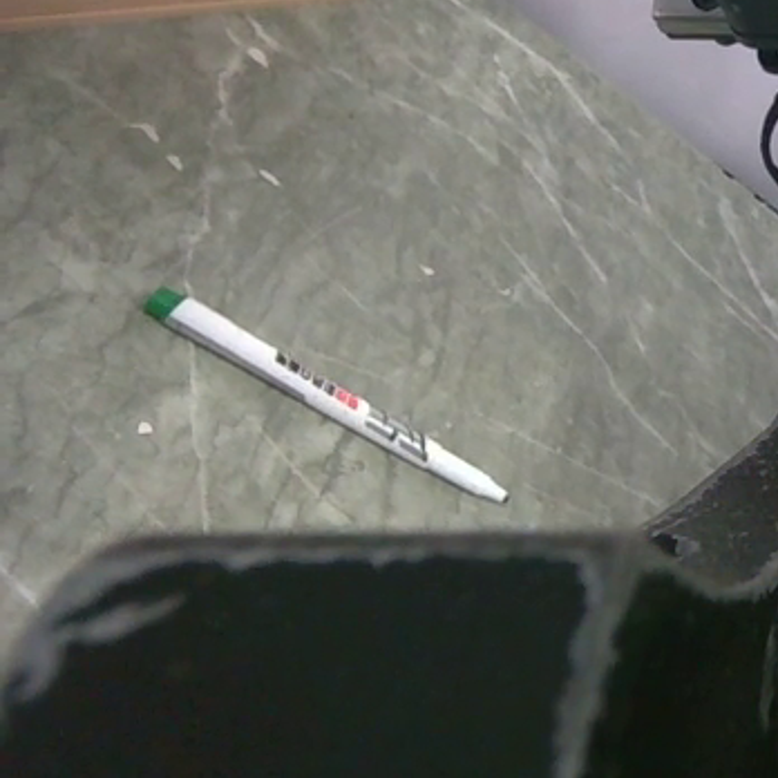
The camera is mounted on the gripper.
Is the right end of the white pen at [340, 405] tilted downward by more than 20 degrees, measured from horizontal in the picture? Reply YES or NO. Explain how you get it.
Ends: right [506, 499]; left [150, 297]
Result: YES
